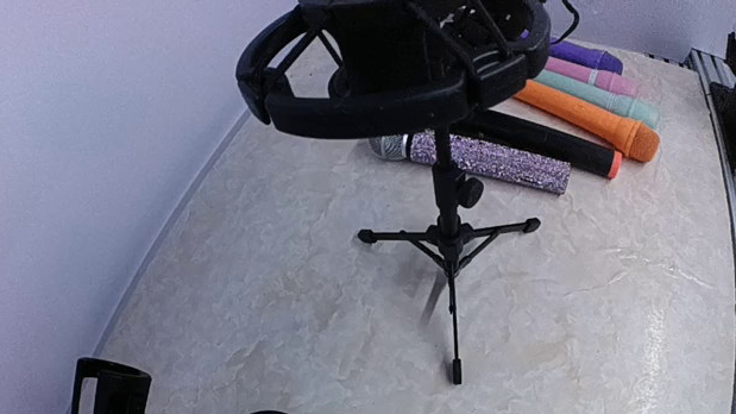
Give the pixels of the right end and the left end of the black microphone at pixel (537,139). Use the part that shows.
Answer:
(619,168) and (453,116)
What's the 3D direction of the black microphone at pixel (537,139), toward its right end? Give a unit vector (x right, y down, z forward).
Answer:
(0.88, 0.28, -0.39)
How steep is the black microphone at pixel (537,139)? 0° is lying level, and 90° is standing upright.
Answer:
3°.
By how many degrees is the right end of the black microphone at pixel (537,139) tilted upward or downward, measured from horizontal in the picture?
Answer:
17° down.
